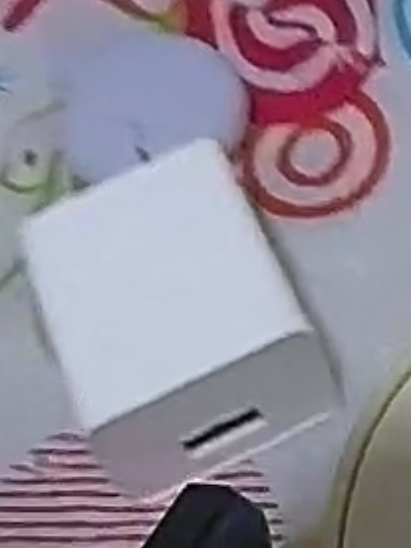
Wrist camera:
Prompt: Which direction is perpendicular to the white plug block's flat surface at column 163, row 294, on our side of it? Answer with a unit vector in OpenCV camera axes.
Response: (-0.28, -0.59, -0.76)

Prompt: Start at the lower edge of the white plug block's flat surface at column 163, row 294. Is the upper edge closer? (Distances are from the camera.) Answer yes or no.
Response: No.

